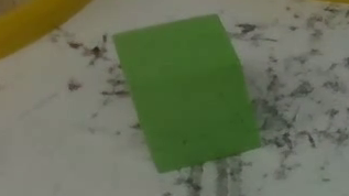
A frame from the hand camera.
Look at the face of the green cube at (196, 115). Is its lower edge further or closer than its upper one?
Further.
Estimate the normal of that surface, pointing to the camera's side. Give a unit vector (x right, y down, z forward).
(0.11, 0.48, -0.87)
